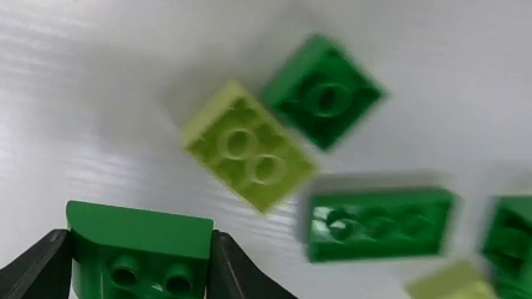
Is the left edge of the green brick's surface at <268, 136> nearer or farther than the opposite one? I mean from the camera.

Nearer

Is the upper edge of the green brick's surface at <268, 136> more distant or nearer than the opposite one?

Nearer

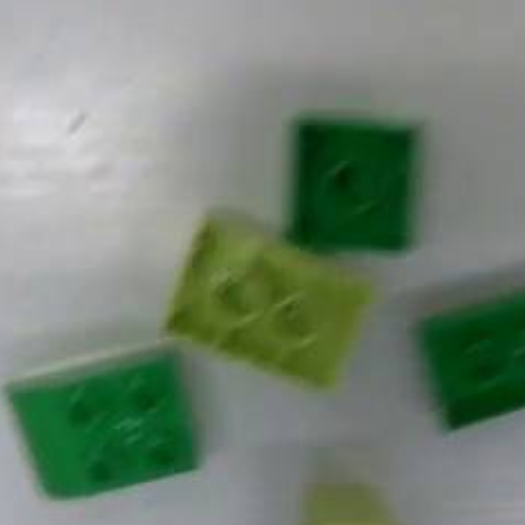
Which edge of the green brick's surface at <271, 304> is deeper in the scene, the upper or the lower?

The lower edge

